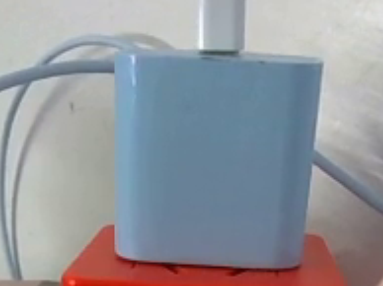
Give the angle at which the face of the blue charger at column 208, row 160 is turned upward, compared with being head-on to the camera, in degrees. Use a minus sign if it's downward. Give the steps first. Normal (right, down, forward): [-0.10, 0.02, -0.99]
Result: -3
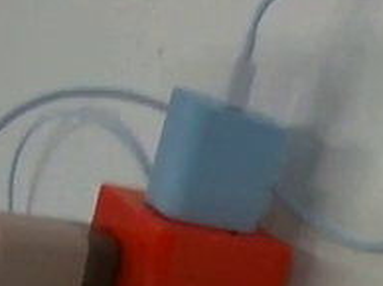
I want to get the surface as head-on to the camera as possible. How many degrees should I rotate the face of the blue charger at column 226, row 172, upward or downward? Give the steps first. Normal (right, down, forward): [0.38, 0.18, -0.91]
Result: turn it upward by 13 degrees
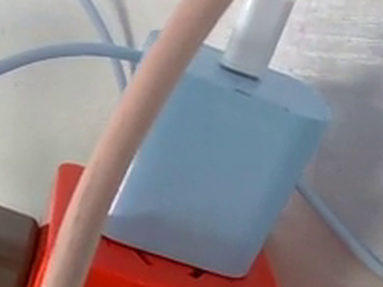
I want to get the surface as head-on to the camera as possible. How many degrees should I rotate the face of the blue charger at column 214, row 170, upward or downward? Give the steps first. Normal (right, down, forward): [0.07, 0.24, -0.97]
Result: turn it upward by 16 degrees
